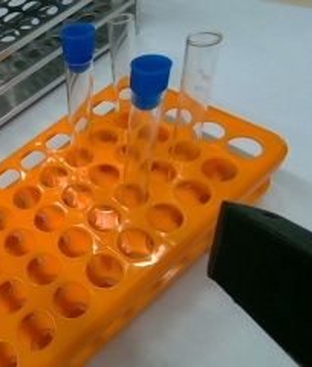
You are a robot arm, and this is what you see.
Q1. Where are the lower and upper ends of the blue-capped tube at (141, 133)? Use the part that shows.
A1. (131, 206) and (152, 55)

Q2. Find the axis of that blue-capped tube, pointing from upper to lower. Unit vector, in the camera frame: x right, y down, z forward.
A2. x=-0.13, y=0.65, z=0.75

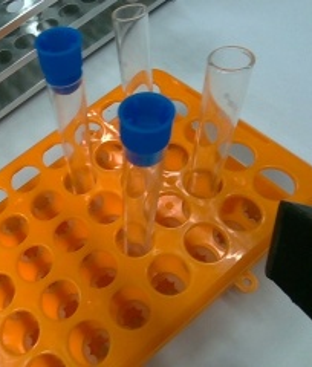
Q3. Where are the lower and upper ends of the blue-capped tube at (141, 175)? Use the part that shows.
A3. (137, 256) and (145, 92)

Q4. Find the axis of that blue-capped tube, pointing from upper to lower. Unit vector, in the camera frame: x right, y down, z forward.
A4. x=-0.06, y=0.56, z=0.83

